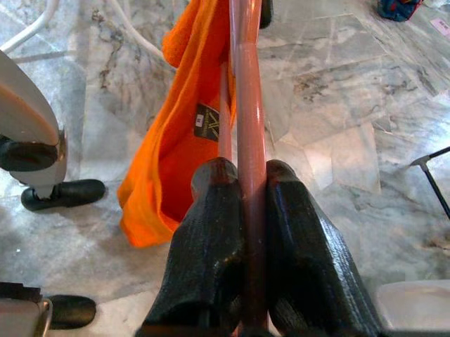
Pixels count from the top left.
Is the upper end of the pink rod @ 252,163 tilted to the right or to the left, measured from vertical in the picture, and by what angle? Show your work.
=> Ends: upper 245,0; lower 258,326
Result: To the left by 2 deg.
